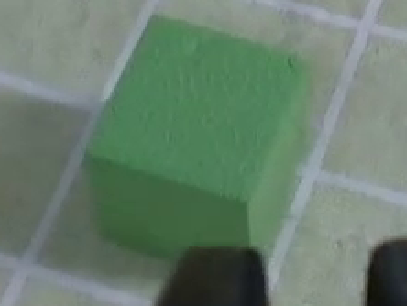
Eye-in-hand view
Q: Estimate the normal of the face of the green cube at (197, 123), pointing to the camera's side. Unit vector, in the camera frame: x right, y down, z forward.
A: (-0.02, -0.51, -0.86)
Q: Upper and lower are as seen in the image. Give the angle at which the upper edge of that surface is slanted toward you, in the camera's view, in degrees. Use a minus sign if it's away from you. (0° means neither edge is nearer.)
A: -31
